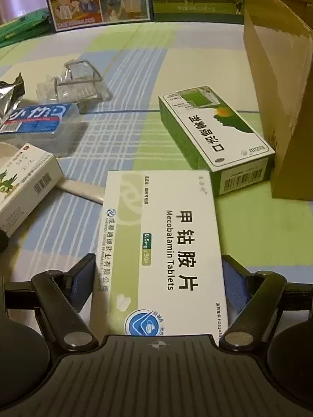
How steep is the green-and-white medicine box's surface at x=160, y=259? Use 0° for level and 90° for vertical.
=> 3 deg
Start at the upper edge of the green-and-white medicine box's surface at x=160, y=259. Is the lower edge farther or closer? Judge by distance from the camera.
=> closer
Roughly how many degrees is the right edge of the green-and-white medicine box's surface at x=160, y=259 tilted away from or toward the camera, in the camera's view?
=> 1 deg toward the camera
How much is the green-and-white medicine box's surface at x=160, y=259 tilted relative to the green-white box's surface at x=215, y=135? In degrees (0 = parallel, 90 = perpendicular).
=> 4 deg
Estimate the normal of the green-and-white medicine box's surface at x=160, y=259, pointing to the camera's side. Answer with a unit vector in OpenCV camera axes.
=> [-0.02, -0.58, -0.81]
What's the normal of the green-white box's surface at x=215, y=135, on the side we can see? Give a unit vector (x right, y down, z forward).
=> [-0.09, -0.59, -0.80]
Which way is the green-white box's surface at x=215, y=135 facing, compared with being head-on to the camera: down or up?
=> up
